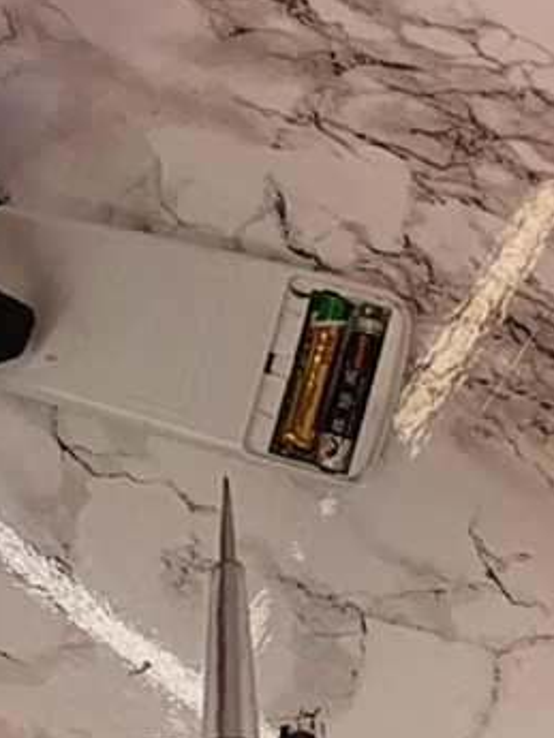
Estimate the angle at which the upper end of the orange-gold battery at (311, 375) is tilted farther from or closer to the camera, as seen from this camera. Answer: farther by 6 degrees
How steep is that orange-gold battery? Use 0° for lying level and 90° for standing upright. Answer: 1 degree
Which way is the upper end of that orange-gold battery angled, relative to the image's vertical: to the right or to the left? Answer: right
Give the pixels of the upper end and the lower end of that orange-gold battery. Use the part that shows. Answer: (332, 292) and (290, 457)
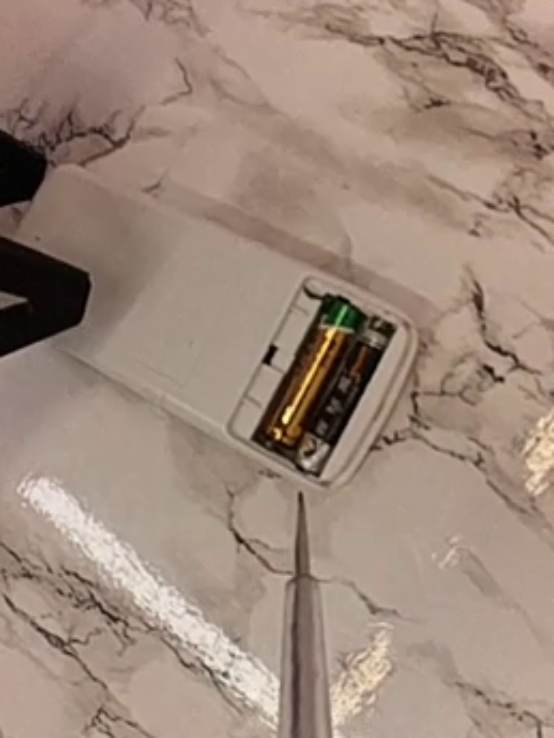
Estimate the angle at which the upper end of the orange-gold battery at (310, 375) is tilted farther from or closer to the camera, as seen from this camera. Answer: 0 degrees
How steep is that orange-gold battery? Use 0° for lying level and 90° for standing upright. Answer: 1 degree
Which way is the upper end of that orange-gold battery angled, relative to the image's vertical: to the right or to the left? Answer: right
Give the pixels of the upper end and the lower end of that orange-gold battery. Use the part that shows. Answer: (348, 302) and (272, 447)
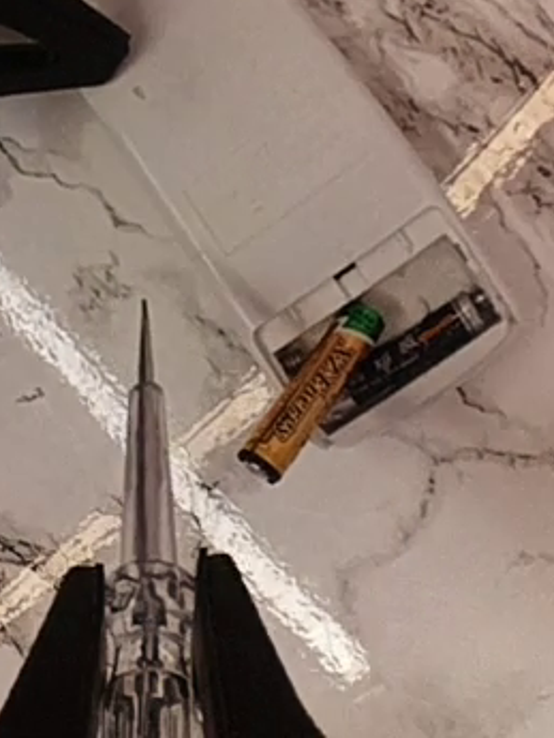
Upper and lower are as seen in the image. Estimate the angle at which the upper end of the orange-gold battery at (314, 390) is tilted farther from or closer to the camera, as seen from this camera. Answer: farther by 21 degrees
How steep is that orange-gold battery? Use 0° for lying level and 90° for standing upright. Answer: 32 degrees
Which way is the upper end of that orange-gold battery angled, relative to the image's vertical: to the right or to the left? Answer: right
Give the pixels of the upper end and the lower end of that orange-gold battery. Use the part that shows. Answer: (371, 308) and (254, 470)
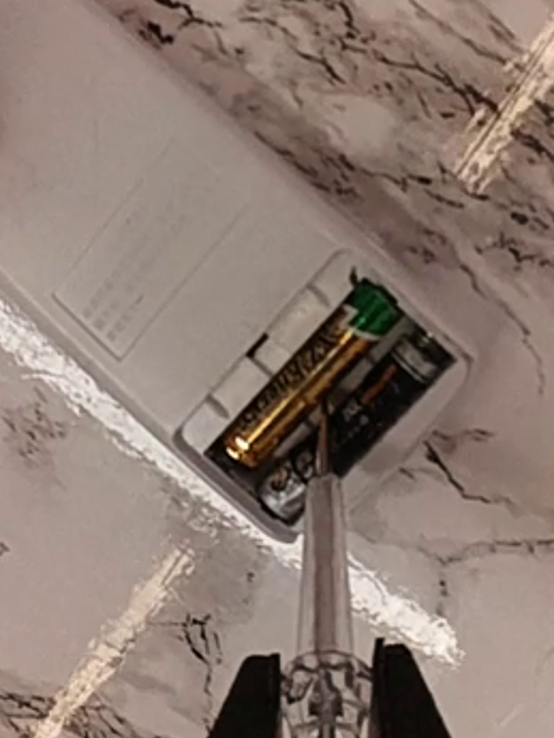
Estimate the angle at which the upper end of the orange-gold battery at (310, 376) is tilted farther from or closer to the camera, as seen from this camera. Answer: closer by 14 degrees
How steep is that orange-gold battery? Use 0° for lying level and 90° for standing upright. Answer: 1 degree
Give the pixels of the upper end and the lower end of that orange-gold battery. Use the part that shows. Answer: (389, 295) and (230, 457)
